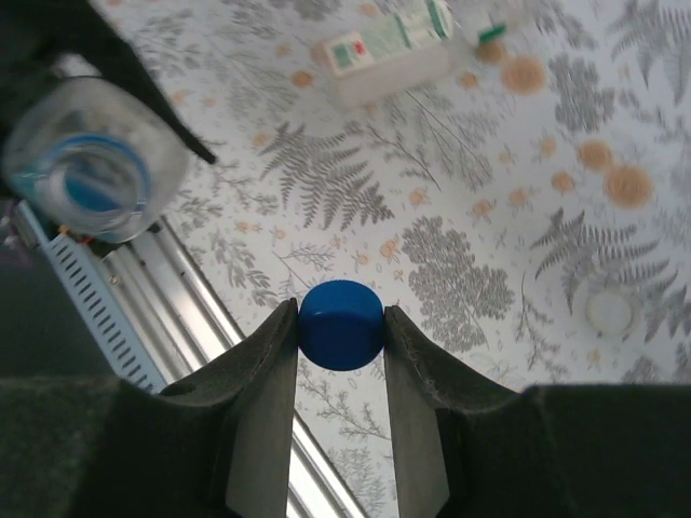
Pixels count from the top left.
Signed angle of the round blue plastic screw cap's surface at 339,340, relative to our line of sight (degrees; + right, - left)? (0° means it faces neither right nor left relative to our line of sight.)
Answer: -3
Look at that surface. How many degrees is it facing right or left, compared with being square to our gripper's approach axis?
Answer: Left by 1°
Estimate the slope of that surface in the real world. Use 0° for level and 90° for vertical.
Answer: 37°
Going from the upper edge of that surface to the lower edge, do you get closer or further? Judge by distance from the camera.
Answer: Further
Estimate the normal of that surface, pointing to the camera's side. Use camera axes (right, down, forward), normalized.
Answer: x=-0.03, y=0.45, z=-0.89
